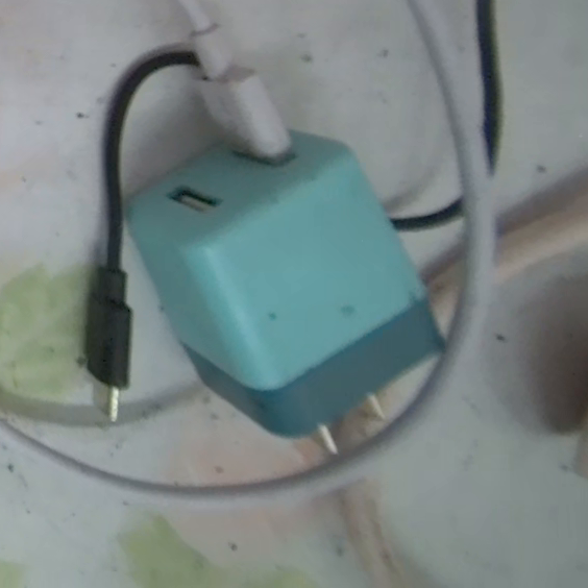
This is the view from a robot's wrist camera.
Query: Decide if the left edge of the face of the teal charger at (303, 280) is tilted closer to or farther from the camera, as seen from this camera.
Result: Closer to the camera
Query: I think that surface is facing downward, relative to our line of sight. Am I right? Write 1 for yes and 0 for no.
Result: 1
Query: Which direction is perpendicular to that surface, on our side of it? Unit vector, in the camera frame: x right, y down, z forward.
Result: x=0.69, y=0.32, z=-0.65
